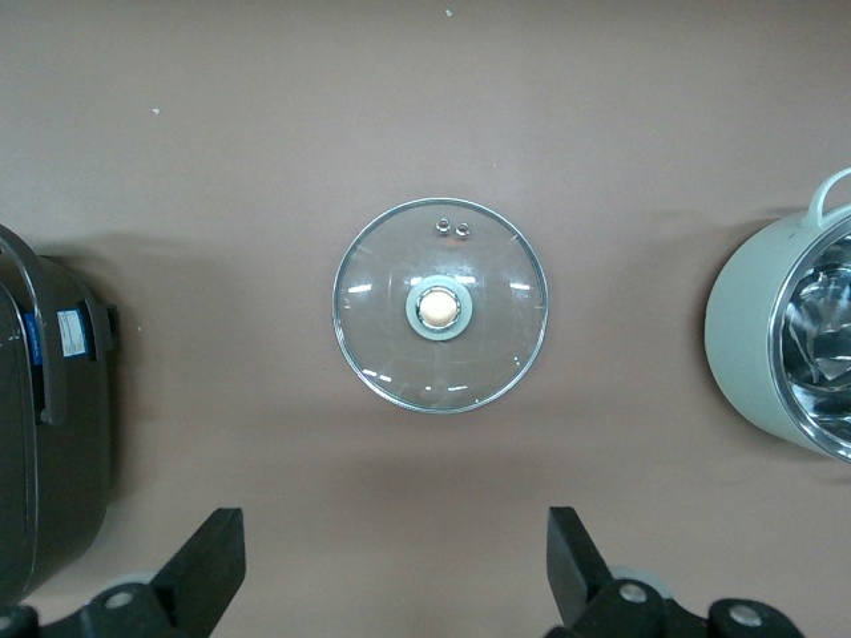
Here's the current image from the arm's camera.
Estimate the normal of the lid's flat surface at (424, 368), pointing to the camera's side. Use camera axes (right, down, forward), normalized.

(-0.04, 0.07, -1.00)

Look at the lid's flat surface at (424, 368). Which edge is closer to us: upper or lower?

The upper edge

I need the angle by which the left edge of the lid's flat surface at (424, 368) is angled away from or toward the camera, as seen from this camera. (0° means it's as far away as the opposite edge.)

2° away from the camera

